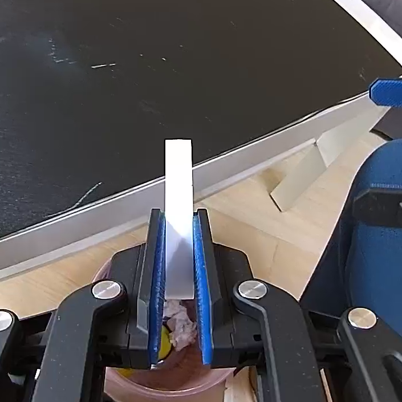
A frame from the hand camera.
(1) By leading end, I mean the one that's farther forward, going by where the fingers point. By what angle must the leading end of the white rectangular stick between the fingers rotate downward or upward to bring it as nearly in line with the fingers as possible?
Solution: turn it downward by 54°
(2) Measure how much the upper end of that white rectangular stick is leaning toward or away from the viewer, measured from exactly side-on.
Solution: away from the viewer by 8°
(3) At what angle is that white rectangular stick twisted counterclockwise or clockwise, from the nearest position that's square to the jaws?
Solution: counterclockwise by 1°
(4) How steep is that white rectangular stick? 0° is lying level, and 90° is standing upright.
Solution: 15°
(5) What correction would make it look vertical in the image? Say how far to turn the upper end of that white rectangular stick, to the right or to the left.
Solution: turn it to the right by 1°
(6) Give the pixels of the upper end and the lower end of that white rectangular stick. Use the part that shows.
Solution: (178, 139) and (179, 299)
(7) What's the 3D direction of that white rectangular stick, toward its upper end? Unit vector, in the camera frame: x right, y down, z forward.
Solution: (-0.03, -0.98, 0.18)
